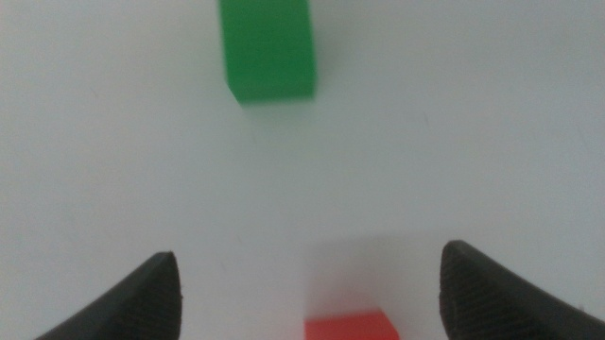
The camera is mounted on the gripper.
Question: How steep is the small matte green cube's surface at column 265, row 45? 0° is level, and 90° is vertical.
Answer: 12 deg

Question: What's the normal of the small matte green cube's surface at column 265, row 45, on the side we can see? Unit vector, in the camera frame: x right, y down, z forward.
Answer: [0.10, 0.08, -0.99]

